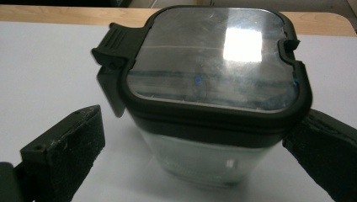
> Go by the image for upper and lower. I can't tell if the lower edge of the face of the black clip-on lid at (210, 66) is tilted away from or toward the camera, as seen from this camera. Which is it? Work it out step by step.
Normal (right, down, forward): [-0.10, -0.57, -0.82]
Result: Toward.
